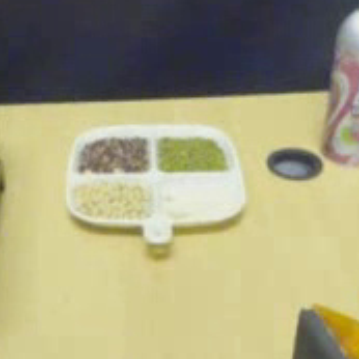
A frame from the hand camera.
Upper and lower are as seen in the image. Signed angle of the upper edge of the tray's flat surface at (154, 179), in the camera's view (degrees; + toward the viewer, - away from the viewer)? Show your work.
Normal (right, down, forward): (0.03, -0.79, -0.61)
Result: -52
